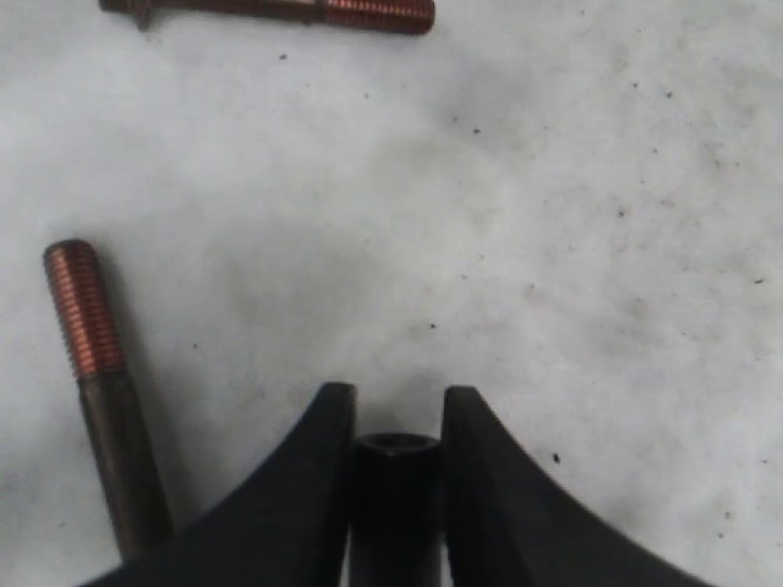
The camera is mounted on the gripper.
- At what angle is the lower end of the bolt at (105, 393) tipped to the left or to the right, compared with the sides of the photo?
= 16° right.
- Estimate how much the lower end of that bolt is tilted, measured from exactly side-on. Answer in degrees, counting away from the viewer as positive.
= -2
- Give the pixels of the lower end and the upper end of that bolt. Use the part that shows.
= (151, 549) and (61, 241)
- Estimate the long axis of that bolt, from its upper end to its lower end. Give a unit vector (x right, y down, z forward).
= (0.32, 0.95, -0.04)
